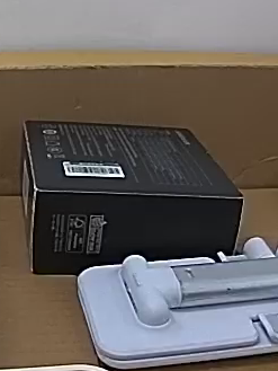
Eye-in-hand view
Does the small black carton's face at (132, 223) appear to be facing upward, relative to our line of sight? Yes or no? No
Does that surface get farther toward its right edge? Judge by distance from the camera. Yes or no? Yes
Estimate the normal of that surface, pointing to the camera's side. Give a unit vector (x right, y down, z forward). (0.19, 0.40, -0.90)
